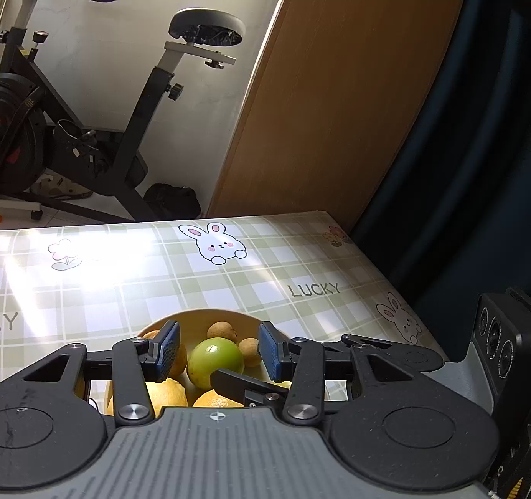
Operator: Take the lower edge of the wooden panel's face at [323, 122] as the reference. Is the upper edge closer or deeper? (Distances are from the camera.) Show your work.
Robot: Normal (right, down, forward): x=0.05, y=0.64, z=-0.77
Result: closer
